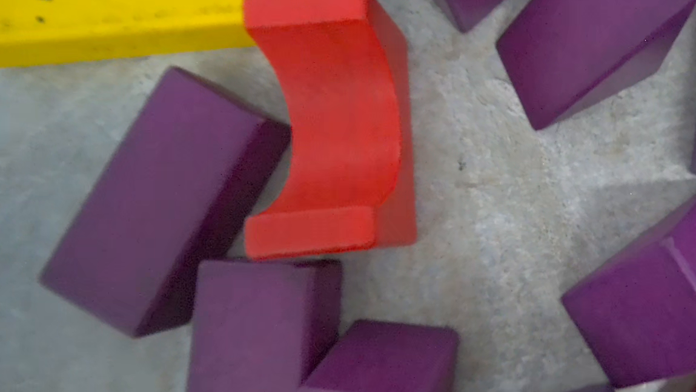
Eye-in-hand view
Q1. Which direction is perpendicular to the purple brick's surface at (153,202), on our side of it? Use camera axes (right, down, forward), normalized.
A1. (-0.45, -0.05, -0.89)

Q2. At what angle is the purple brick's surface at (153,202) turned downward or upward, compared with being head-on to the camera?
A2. 4° up

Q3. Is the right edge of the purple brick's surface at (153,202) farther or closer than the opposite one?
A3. closer

